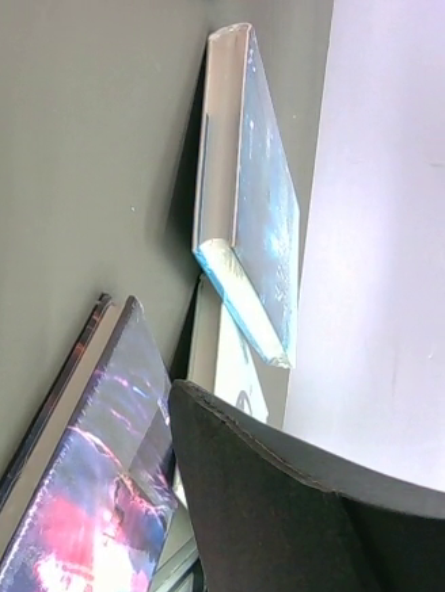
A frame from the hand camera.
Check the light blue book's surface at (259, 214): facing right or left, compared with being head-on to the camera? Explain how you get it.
Normal (right, down, forward): x=0.97, y=-0.02, z=-0.26
Result: right
